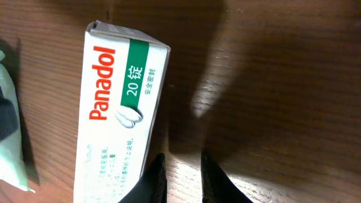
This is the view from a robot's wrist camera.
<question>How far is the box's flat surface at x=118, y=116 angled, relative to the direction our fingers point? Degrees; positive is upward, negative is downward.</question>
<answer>1</answer>
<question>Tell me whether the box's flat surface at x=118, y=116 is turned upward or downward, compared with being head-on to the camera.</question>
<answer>Down.</answer>
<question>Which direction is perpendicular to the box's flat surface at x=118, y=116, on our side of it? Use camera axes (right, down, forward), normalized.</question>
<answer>[0.28, 0.39, -0.88]</answer>
